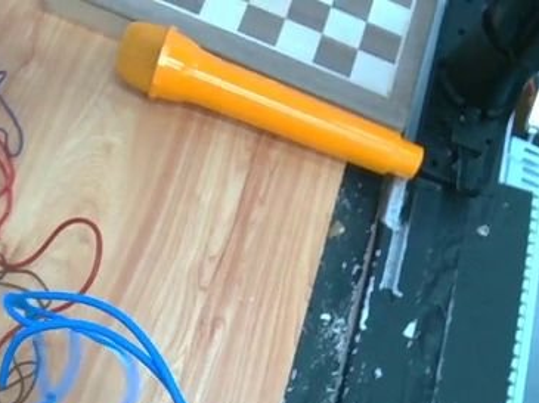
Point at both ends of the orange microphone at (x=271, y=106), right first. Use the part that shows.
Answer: (x=419, y=167) and (x=121, y=45)
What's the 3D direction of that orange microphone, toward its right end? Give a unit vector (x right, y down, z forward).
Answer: [0.91, 0.35, 0.21]
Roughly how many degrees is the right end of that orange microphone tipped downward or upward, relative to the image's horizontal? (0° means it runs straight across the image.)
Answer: down by 22°
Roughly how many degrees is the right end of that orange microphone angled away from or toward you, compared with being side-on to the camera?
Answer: away by 10°
